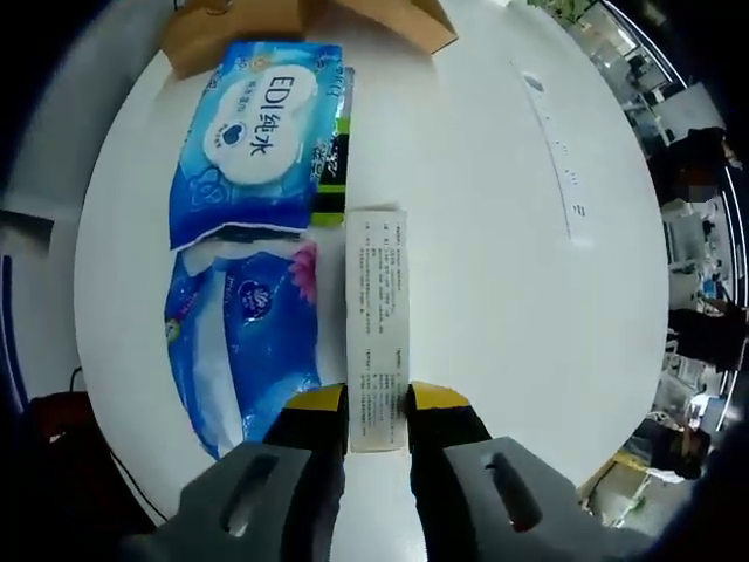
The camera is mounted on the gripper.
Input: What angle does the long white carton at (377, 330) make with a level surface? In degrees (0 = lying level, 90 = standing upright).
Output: 4°
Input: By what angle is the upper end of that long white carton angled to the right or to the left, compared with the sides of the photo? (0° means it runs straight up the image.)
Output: 1° to the right
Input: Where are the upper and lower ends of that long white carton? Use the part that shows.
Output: (378, 206) and (376, 452)
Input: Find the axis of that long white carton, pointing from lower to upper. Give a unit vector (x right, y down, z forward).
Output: (0.01, -0.99, 0.13)
